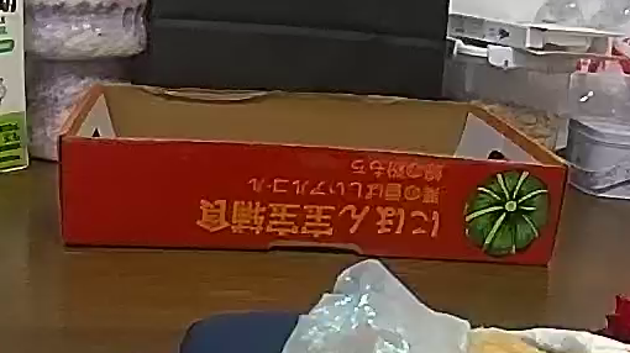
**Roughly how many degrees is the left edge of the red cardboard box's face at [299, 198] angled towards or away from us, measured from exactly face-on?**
6 deg towards.

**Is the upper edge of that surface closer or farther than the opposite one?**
Closer.

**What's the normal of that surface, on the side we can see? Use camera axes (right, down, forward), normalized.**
[0.12, 0.28, -0.95]

